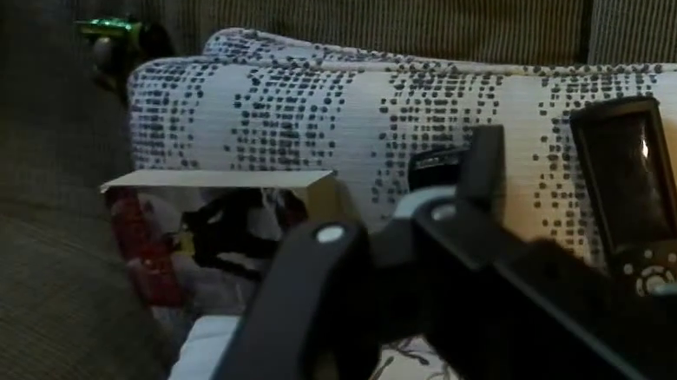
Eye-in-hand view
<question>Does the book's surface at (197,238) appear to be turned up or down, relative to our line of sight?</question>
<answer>Down.</answer>
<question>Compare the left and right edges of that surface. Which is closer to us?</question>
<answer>The right edge.</answer>
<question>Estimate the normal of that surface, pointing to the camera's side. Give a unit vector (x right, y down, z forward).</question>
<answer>[-0.51, 0.42, -0.75]</answer>
